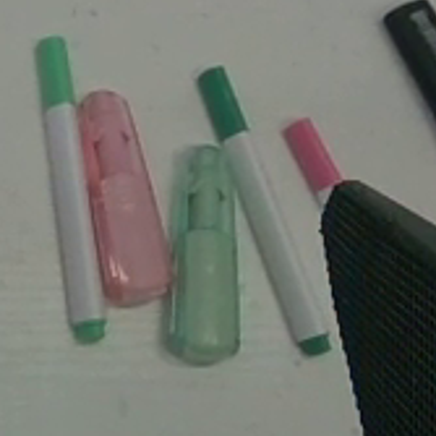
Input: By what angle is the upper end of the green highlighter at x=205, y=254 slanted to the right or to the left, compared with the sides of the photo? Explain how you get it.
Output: Ends: upper x=205, y=147; lower x=205, y=364
Result: 0°
